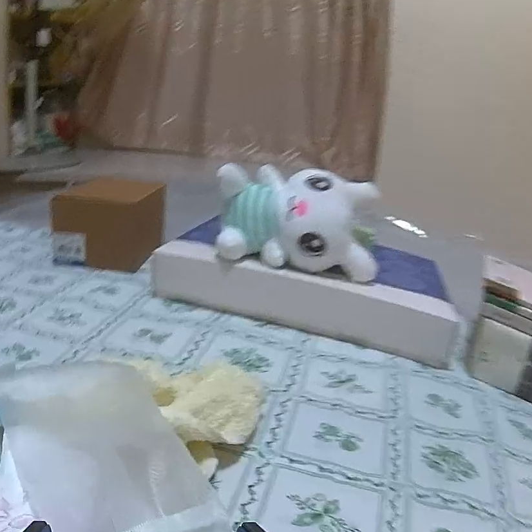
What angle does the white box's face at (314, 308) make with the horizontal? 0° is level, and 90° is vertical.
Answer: 80°
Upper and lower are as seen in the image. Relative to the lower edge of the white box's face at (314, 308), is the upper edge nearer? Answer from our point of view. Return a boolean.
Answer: true
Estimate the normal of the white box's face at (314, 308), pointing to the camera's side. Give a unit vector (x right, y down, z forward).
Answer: x=-0.20, y=0.11, z=-0.97
